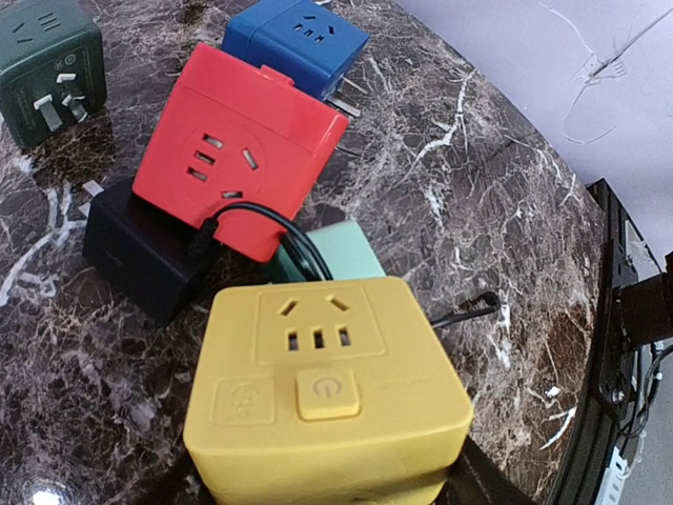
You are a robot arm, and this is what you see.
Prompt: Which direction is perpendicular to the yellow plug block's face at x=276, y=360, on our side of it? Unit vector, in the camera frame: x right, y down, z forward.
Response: [0.01, -0.84, -0.54]

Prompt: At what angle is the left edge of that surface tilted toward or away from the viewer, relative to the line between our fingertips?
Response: toward the viewer by 1 deg

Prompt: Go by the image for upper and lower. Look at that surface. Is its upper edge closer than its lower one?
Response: no

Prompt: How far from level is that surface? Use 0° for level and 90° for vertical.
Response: 40 deg

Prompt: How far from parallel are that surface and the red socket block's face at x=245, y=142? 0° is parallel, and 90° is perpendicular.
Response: 78 deg

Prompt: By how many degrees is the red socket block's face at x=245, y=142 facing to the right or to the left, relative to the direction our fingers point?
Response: 0 deg

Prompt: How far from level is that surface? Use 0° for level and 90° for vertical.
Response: 48 deg

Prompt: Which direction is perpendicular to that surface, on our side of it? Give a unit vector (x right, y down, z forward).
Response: [0.01, 0.35, -0.94]

